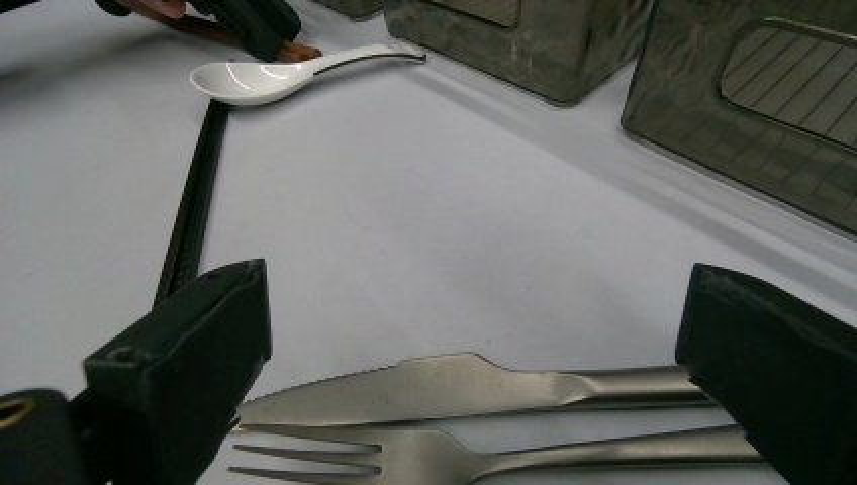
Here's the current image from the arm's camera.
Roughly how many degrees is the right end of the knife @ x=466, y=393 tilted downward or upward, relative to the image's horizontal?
upward by 2°
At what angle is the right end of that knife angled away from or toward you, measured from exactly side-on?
toward me by 3°
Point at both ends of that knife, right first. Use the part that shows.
x=707, y=383 and x=240, y=401
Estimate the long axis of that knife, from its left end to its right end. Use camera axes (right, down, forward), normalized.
(0.99, -0.07, -0.11)
